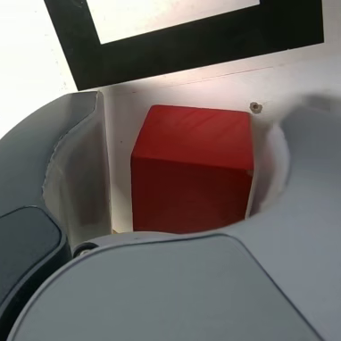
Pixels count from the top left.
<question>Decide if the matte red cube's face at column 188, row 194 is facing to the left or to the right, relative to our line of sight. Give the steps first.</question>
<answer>Normal (right, down, forward): [-0.21, 0.49, -0.84]
Result: to the left</answer>
